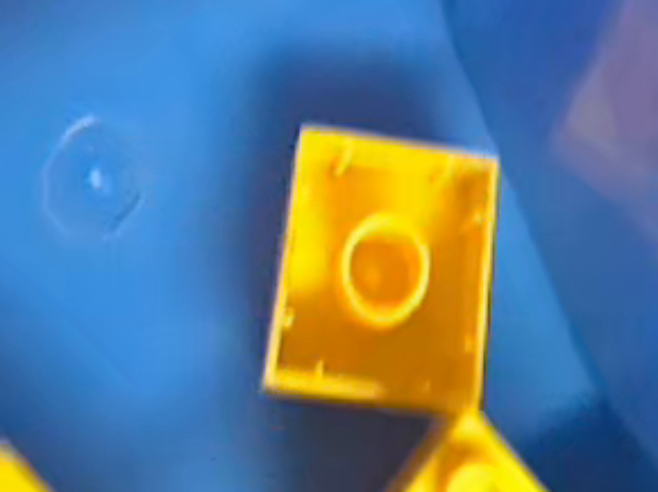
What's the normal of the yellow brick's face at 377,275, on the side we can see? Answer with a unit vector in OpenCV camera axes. [0.00, -0.04, -1.00]
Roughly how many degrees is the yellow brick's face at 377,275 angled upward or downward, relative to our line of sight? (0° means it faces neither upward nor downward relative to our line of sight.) 2° upward
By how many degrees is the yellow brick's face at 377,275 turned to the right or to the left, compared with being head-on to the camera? 1° to the right
